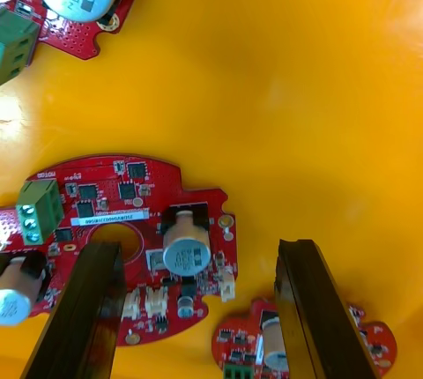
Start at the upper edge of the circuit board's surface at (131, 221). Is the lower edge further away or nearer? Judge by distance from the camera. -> Further away
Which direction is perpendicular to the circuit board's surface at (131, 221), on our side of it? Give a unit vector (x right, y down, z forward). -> [0.09, 0.56, -0.82]
